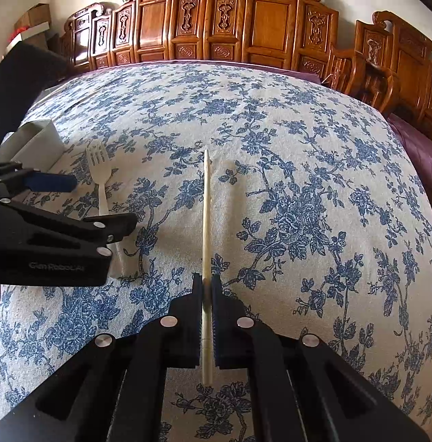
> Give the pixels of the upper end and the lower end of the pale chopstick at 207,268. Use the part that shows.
206,149 and 207,385
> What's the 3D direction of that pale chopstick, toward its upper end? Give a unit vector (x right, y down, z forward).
[-0.03, -0.81, 0.58]
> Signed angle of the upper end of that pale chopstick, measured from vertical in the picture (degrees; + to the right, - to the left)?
0
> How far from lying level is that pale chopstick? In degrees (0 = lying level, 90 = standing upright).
1°.
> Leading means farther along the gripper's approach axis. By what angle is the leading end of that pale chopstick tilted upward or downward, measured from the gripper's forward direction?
42° up.
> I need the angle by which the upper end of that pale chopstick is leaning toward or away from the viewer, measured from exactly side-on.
32° away.
